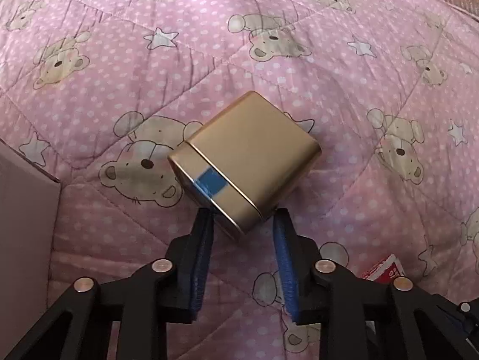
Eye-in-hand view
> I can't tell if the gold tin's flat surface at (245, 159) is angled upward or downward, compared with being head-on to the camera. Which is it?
Upward.
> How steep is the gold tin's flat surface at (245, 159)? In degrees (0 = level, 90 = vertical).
4 degrees.
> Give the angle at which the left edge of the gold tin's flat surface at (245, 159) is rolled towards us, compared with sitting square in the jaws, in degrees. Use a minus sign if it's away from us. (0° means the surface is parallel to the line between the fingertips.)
2
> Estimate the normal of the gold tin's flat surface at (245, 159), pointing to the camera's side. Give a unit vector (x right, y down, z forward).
(0.05, -0.33, -0.94)
